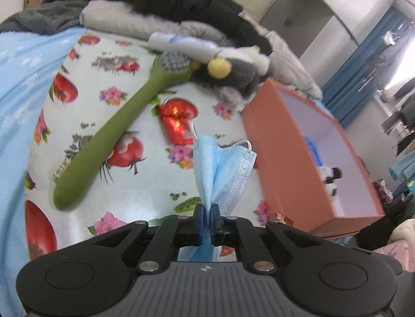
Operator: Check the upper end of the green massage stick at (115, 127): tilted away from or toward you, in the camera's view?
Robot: away from me
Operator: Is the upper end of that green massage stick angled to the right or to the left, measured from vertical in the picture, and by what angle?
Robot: to the right by 39 degrees
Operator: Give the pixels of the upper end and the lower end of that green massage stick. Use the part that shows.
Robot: (184, 54) and (59, 209)
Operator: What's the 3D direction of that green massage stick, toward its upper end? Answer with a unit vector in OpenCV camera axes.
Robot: [0.19, -0.70, 0.68]
